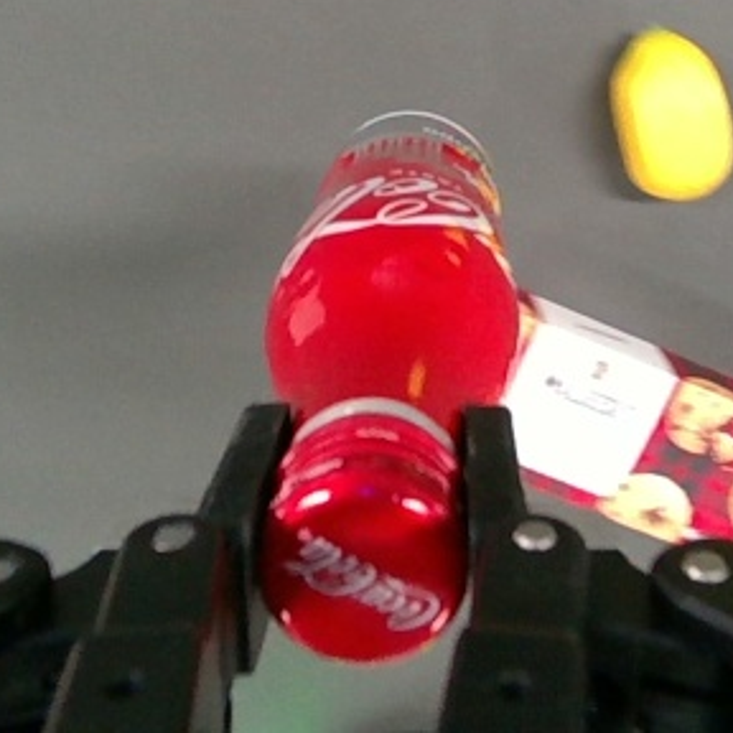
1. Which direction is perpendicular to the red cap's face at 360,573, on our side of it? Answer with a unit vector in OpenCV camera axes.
x=0.07, y=0.38, z=-0.92
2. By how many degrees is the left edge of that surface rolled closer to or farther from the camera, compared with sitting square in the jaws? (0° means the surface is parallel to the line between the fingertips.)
8 degrees closer to the camera.
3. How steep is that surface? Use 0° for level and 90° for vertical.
4 degrees.
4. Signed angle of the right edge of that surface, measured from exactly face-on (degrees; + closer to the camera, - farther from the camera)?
-5
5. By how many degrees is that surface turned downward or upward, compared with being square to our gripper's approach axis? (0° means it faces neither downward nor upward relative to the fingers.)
2 degrees downward.
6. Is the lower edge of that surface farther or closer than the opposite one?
Farther.
